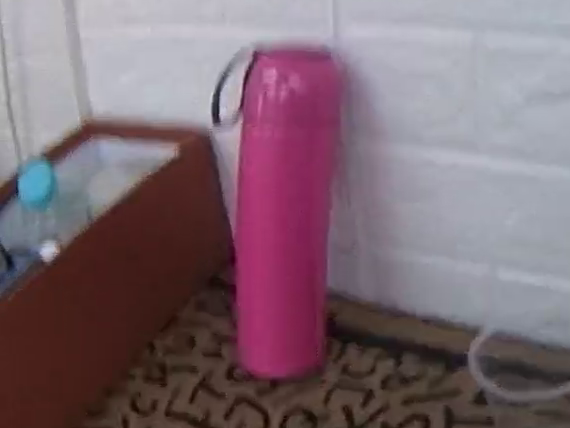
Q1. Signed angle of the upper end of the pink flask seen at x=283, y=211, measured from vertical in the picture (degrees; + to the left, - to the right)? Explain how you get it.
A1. Ends: upper x=303, y=45; lower x=281, y=378
Result: -4

